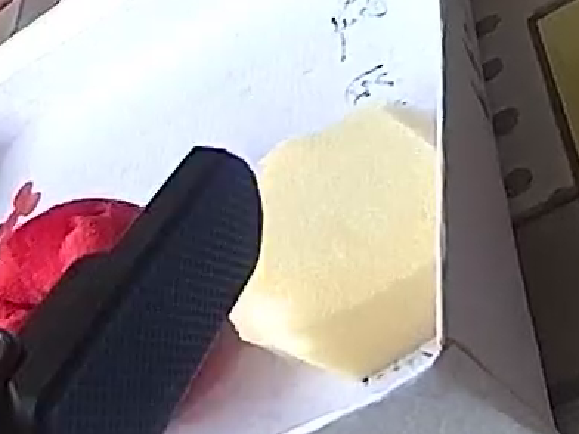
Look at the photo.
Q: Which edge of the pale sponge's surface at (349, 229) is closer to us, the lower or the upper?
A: The lower edge
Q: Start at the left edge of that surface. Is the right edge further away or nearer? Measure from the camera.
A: Nearer
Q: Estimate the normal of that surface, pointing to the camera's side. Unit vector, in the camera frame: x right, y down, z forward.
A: x=-0.54, y=-0.47, z=-0.70
